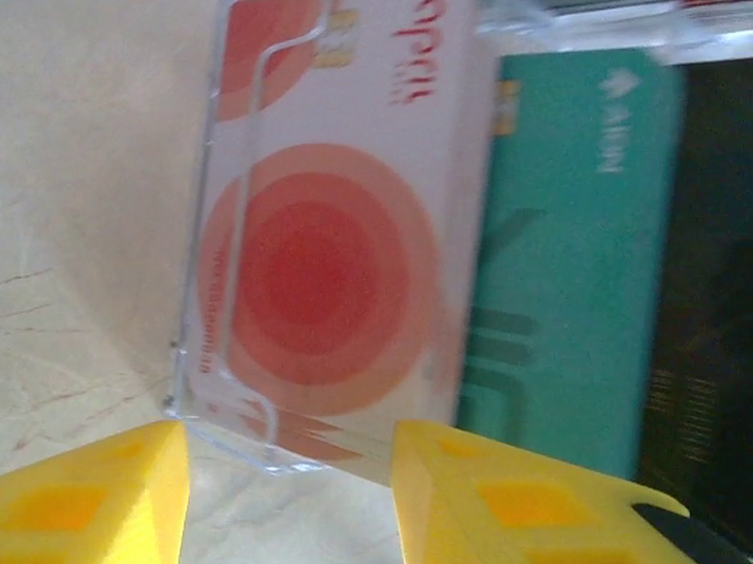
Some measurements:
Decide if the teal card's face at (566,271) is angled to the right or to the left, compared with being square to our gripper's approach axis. left
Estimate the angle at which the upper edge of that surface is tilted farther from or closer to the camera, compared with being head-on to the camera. farther by 1 degree
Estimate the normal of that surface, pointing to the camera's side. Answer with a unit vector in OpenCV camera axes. x=-0.31, y=0.00, z=-0.95
